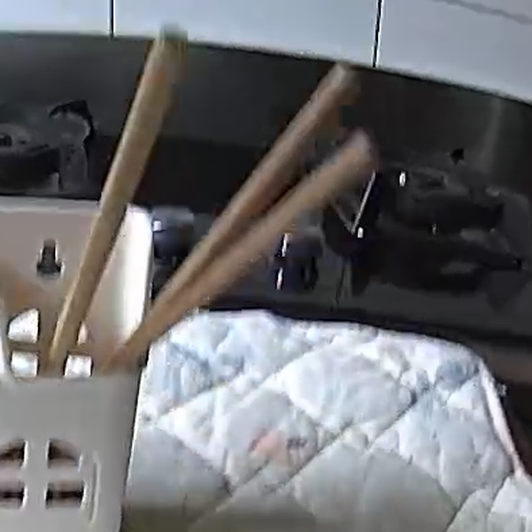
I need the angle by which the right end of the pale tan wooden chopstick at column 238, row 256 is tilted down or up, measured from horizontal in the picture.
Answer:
40 degrees up
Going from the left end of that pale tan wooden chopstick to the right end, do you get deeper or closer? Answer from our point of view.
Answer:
closer
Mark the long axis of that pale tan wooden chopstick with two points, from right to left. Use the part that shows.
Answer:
column 373, row 143 and column 100, row 371
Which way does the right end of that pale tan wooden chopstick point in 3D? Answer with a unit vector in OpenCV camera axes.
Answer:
(0.63, -0.50, -0.60)
